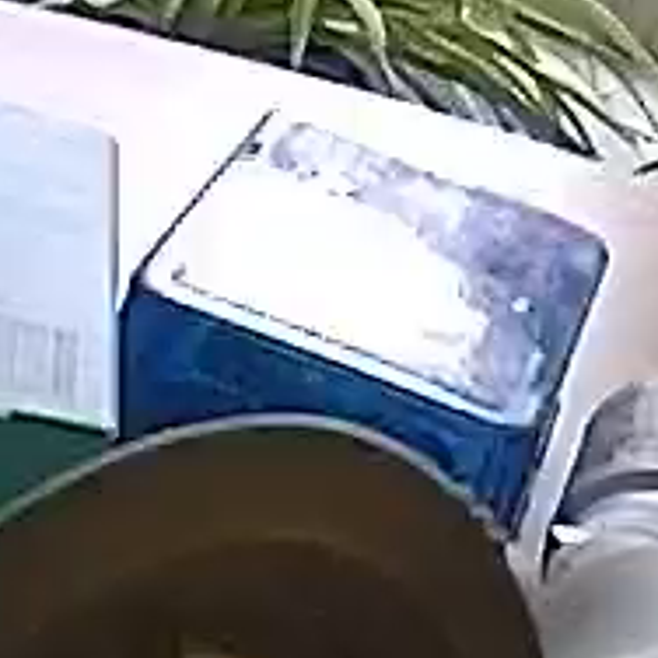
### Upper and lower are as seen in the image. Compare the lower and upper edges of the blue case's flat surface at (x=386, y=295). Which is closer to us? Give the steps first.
Normal (right, down, forward): [0.29, -0.87, -0.41]
Result: the lower edge

